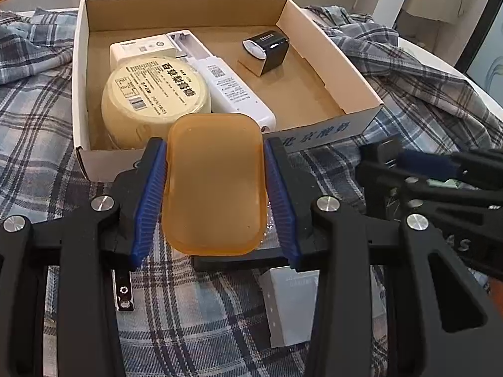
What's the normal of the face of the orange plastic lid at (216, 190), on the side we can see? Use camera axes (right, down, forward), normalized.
[0.14, 0.01, -0.99]
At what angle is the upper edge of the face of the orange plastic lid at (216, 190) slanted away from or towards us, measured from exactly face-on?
1 deg towards
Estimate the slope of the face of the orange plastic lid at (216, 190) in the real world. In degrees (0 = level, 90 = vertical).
33 deg
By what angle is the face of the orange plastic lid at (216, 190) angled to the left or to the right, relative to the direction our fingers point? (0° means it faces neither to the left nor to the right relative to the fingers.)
0 deg
